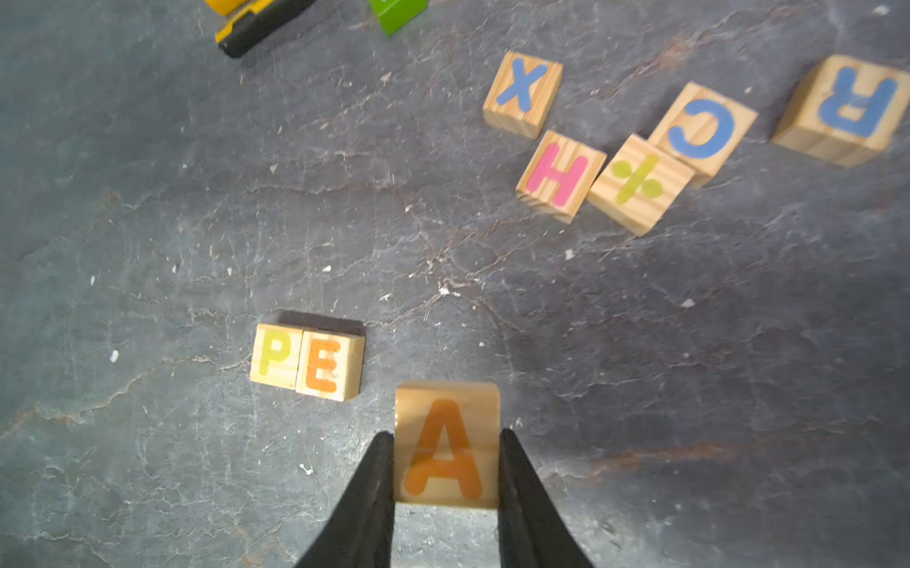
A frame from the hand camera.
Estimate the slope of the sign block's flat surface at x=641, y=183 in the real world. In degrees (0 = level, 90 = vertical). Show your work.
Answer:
Normal (right, down, forward): [-0.21, -0.11, -0.97]
Up: [-0.22, -0.11, -0.97]
Result: 0 deg.
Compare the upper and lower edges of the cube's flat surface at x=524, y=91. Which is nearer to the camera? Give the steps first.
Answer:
Normal (right, down, forward): [-0.23, -0.11, -0.97]
Result: Lower.
